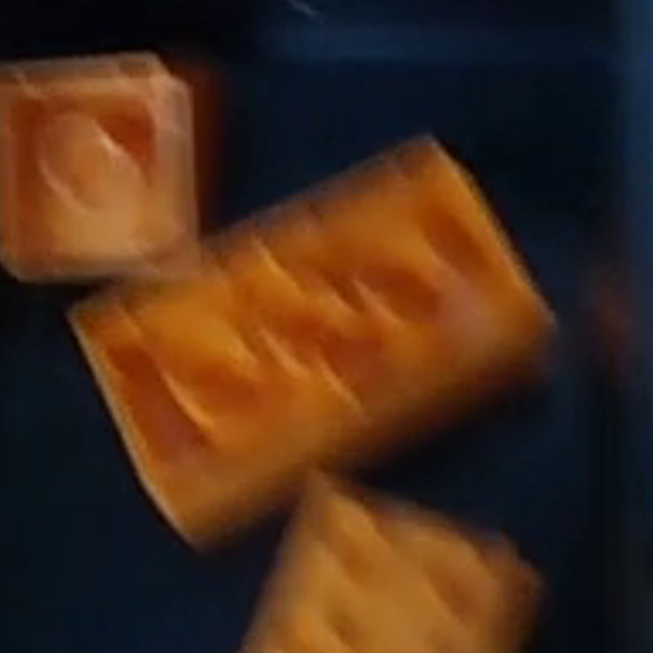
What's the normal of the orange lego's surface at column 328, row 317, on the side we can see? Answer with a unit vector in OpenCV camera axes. (-0.01, -0.26, -0.97)
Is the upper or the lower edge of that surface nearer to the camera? The lower edge
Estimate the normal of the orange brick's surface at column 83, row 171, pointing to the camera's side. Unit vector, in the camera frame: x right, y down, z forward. (0.00, 0.24, -0.97)
